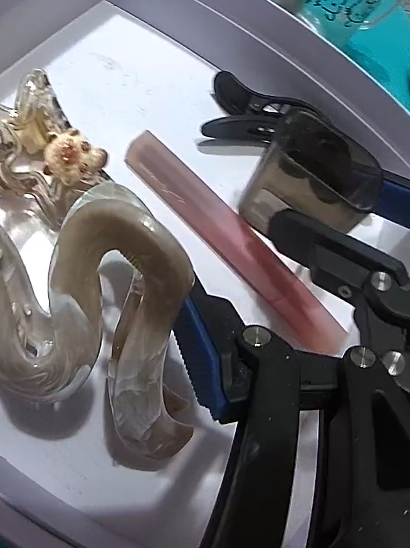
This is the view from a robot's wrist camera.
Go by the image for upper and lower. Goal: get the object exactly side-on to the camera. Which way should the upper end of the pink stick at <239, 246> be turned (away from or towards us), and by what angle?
Turn it 8 degrees away from us
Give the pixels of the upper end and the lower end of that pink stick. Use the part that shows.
<131, 142> and <341, 352>
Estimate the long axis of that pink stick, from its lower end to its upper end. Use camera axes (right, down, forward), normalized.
(-0.71, -0.70, -0.11)
